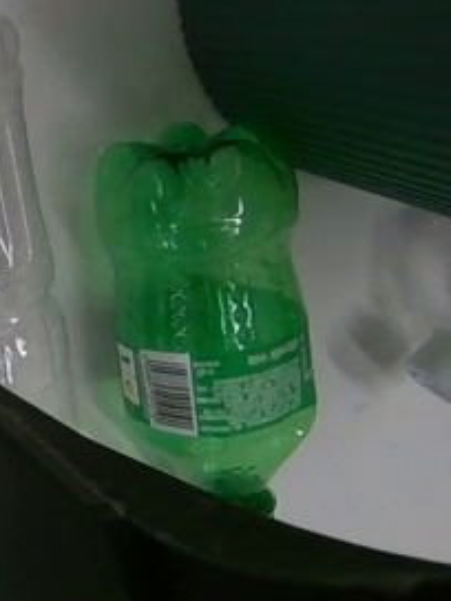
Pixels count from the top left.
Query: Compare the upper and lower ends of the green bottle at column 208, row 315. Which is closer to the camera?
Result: Upper.
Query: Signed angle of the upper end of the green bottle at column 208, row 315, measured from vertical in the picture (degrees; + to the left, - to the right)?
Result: 7
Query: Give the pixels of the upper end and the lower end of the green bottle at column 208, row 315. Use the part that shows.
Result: column 185, row 124 and column 231, row 511
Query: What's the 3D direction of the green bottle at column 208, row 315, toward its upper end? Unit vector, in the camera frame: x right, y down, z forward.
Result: x=-0.09, y=-0.95, z=-0.30
